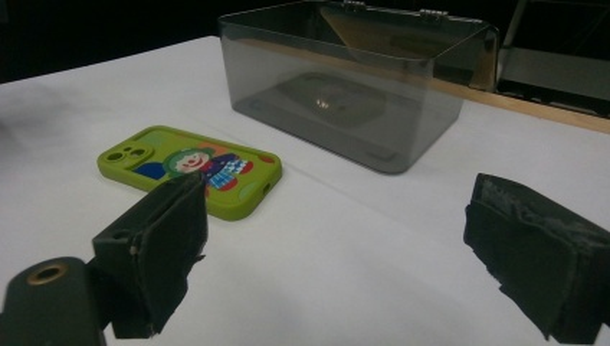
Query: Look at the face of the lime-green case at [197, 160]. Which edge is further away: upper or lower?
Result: Upper.
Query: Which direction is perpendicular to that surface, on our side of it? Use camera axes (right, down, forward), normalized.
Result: [0.00, -0.80, -0.60]
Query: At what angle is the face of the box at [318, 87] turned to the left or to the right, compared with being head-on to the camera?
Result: 39° left.
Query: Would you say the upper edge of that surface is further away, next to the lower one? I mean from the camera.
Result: No.
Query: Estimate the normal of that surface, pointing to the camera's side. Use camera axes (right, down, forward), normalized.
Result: [-0.63, 0.47, -0.61]
